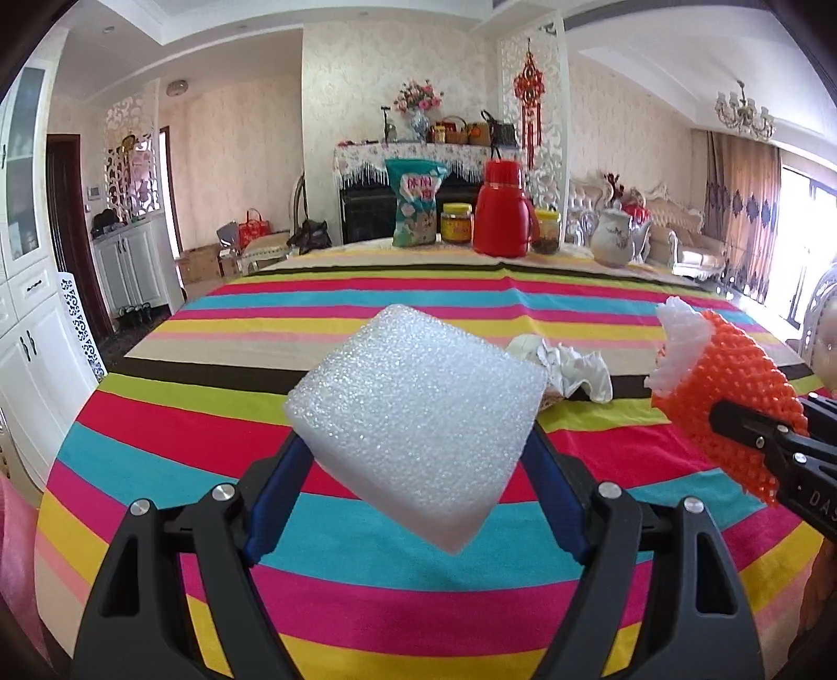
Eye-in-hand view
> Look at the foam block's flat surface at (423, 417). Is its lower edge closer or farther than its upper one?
Closer.
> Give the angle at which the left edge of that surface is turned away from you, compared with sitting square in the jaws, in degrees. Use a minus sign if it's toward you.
-5
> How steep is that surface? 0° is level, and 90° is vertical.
21°.
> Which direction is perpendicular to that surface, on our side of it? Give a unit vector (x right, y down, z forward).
(0.10, -0.65, -0.75)
